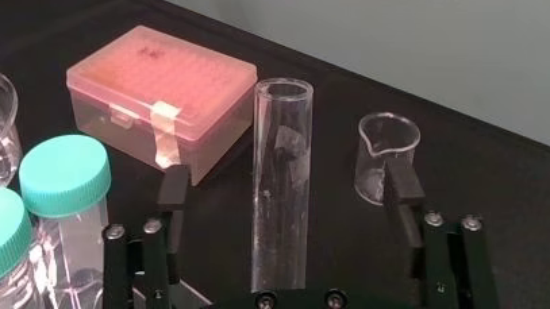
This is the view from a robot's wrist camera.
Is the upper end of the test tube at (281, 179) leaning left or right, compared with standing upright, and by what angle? 3° left
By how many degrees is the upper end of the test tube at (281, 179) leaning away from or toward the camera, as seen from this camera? 29° toward
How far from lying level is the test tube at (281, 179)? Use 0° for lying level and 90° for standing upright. 71°
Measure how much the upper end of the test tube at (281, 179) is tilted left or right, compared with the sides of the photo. 0°
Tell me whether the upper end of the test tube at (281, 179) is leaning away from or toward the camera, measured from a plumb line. away
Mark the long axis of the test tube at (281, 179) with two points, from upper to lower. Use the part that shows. (281, 78) and (280, 291)
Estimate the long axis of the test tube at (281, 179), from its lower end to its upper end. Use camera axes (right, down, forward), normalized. x=0.01, y=-0.90, z=-0.43
